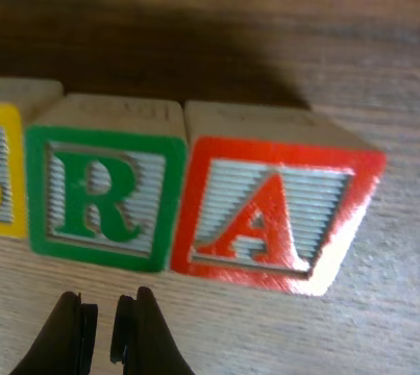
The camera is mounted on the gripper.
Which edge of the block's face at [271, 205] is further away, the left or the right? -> Right
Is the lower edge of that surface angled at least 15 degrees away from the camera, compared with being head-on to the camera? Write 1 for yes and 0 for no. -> 1
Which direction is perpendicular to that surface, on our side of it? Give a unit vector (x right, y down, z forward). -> (0.11, 0.40, -0.91)
